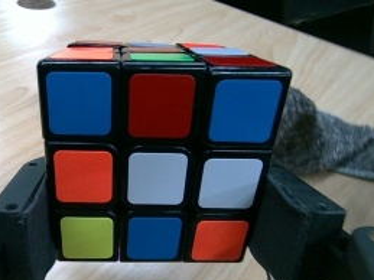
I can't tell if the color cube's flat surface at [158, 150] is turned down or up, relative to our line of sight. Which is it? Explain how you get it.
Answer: Normal (right, down, forward): (0.19, 0.34, -0.92)
Result: Down
